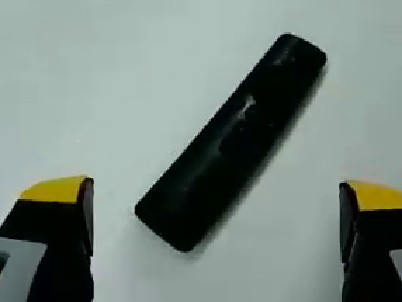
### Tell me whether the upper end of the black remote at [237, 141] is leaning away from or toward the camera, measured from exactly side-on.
Away from the camera.

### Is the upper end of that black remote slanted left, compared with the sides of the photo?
No.

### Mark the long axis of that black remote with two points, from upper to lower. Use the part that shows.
[310, 42] and [157, 233]

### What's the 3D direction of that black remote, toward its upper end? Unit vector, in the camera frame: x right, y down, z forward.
[0.63, -0.75, 0.18]

